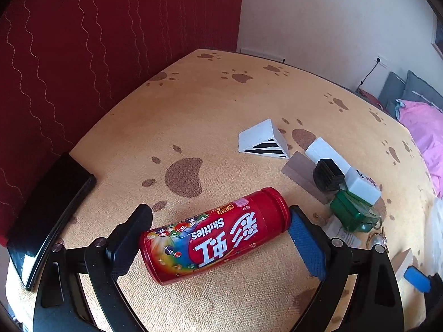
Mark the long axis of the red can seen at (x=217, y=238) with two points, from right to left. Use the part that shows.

(x=285, y=202) and (x=145, y=264)

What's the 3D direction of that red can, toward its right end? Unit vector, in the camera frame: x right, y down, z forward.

(0.88, -0.31, 0.36)

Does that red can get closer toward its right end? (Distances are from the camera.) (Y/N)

N

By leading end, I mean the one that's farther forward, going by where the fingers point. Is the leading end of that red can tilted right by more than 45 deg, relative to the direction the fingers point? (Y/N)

Y

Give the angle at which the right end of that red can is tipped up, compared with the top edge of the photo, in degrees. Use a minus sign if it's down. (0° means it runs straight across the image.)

24

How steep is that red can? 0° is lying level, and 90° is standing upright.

2 deg

